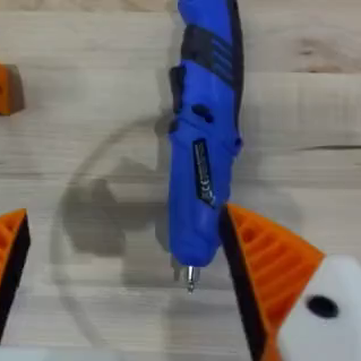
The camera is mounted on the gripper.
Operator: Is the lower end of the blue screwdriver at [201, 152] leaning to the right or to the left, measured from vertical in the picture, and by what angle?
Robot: To the left by 4°
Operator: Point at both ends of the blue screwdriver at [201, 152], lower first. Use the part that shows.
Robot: [190, 291] and [213, 0]
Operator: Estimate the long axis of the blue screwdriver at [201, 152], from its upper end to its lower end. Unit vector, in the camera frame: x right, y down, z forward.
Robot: (-0.07, 1.00, -0.01)
